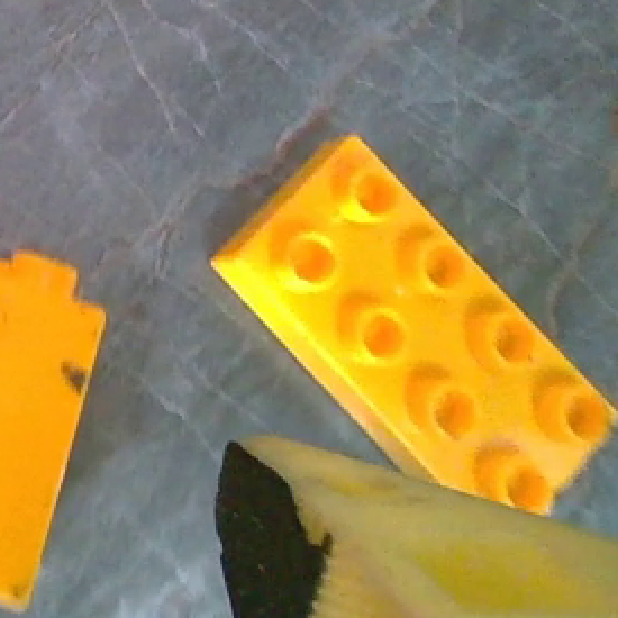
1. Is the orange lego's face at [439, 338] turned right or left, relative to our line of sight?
Right.
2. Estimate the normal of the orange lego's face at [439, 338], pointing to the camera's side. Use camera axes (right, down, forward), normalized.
(0.53, -0.02, -0.85)
